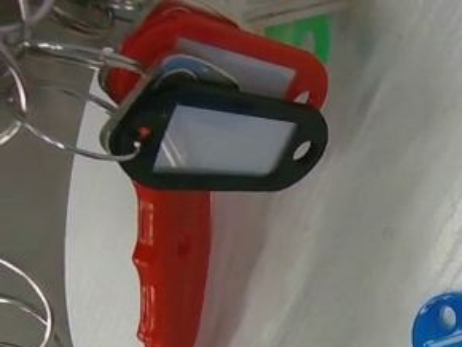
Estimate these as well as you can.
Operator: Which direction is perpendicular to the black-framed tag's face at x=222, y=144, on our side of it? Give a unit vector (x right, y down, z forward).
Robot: [0.48, 0.63, -0.61]
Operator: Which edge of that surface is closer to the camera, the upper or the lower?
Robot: Upper.
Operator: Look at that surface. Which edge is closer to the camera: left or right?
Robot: Left.
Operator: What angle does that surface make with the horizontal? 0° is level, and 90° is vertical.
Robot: 84 degrees.
